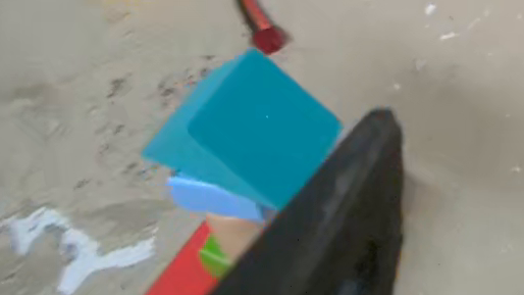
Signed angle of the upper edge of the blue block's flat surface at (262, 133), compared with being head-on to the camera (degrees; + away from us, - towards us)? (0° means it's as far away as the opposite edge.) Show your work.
Normal (right, down, forward): (0.39, -0.09, -0.92)
Result: 6
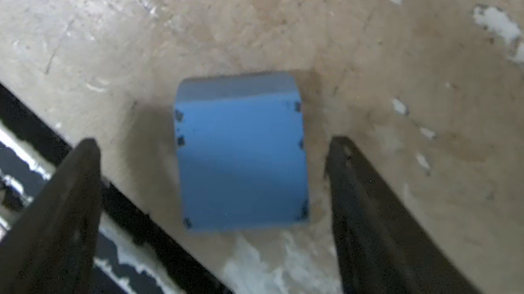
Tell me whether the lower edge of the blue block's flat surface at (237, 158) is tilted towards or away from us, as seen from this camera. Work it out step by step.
Normal (right, down, forward): (0.08, 0.42, -0.90)
Result: away
